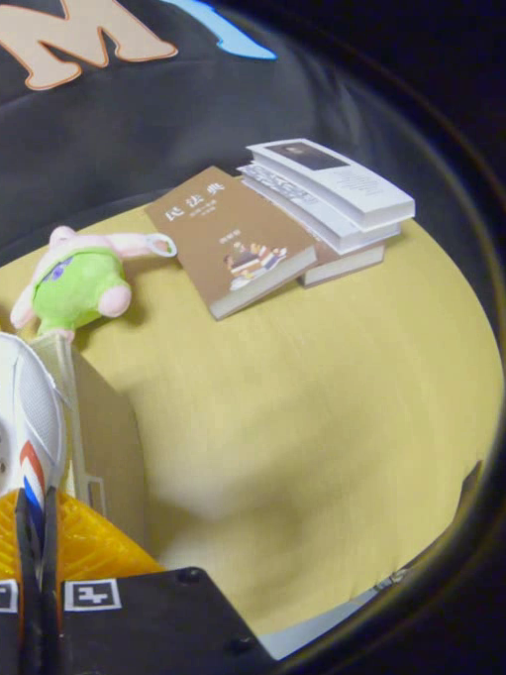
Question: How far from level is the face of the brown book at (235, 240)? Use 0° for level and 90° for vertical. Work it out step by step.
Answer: Normal (right, down, forward): (-0.24, -0.42, -0.88)
Up: (0.04, -0.49, -0.87)
Result: 16 degrees

